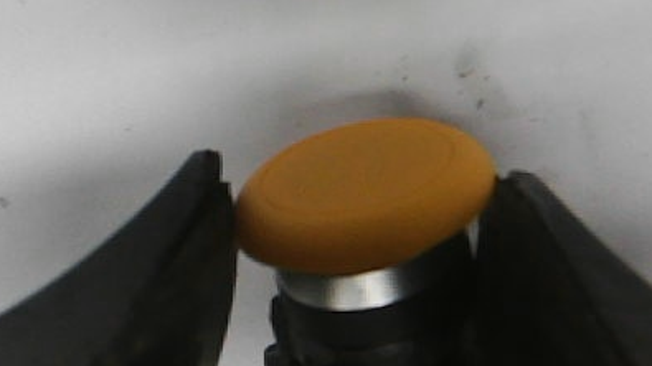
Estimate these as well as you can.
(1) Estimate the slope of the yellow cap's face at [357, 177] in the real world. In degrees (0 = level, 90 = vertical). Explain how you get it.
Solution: Normal (right, down, forward): x=-0.13, y=-0.85, z=-0.51
Up: x=0.04, y=0.30, z=-0.95
Result: 77°
